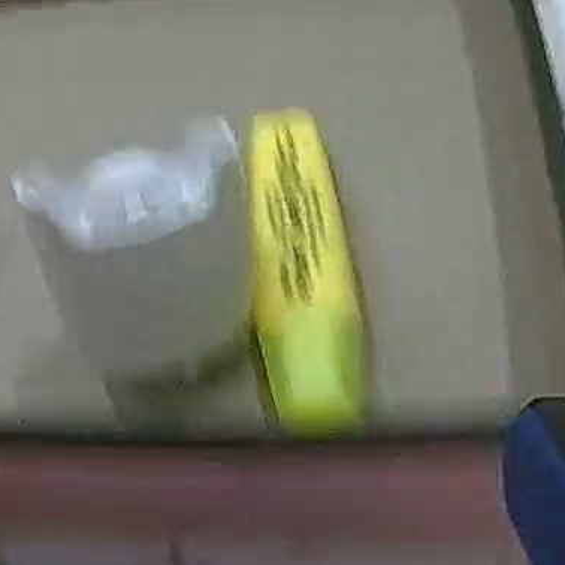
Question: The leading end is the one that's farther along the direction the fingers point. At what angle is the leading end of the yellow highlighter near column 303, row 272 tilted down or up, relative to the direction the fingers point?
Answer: 31 degrees up

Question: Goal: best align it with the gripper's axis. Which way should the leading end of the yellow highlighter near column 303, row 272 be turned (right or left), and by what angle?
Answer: Turn it 1 degree right

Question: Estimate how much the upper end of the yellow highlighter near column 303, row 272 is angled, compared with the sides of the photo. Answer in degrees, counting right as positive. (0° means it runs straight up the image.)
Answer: -6

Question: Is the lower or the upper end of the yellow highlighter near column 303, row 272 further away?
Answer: Upper

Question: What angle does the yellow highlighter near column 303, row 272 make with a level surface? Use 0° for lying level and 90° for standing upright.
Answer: 2 degrees

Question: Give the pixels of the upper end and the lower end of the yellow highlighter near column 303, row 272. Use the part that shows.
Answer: column 286, row 110 and column 320, row 433

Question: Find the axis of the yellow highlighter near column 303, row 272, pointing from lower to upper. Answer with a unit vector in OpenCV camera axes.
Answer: x=-0.07, y=-0.79, z=0.61

